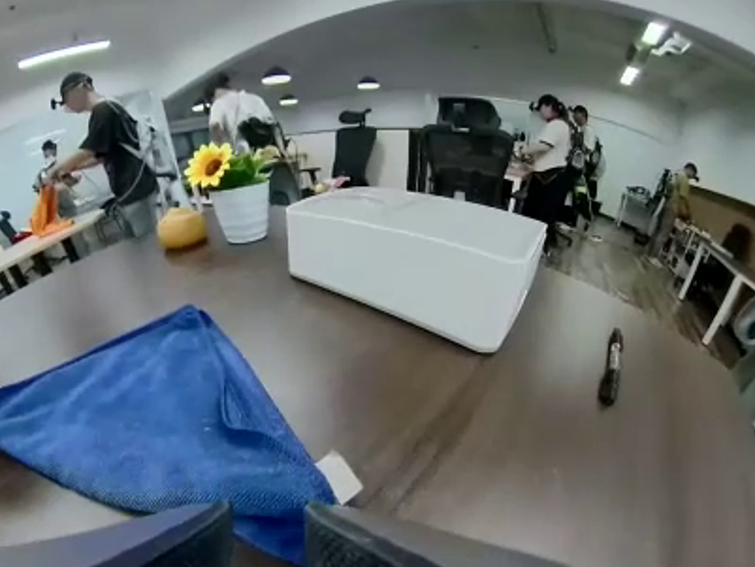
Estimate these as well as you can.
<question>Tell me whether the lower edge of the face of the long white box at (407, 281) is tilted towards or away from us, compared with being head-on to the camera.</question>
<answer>Away from us.</answer>
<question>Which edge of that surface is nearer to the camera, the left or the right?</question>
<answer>The right edge.</answer>
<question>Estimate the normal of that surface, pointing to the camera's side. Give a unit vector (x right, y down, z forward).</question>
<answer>(-0.54, 0.29, -0.79)</answer>
